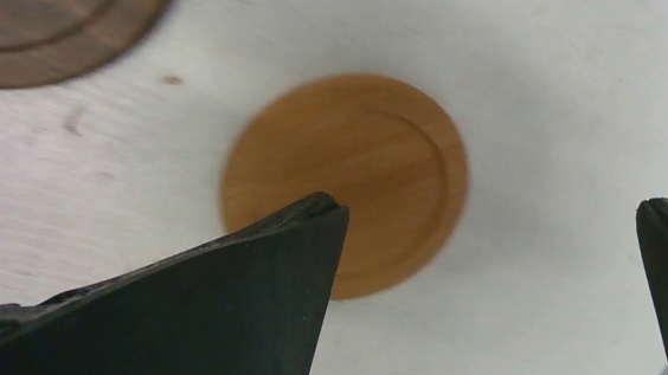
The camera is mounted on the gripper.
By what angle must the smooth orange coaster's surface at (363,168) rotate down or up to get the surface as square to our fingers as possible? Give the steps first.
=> Normal (right, down, forward): [0.15, 0.43, -0.89]
Fingers: [0.18, -0.82, 0.55]
Result: Turn it 27 deg down
